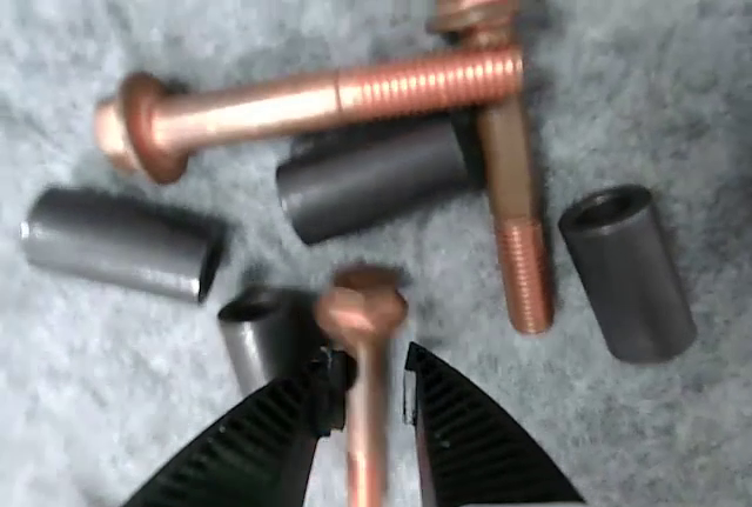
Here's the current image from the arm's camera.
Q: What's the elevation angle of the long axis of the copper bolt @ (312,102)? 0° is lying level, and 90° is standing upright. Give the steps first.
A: Ends: right (521,66); left (96,139)
Axis, left to right (right, down, forward): x=0.98, y=-0.10, z=-0.19
Up: x=0.03, y=0.35, z=-0.94
Result: 10 degrees.
